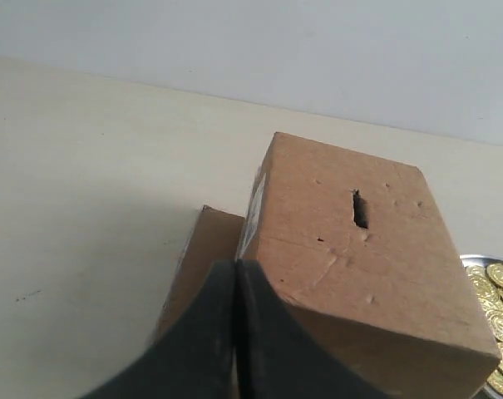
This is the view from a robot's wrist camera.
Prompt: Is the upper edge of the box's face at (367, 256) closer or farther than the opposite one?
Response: farther

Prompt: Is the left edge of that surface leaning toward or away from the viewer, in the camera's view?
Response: toward

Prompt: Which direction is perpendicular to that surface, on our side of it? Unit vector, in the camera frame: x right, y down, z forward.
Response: x=0.21, y=-0.78, z=-0.59

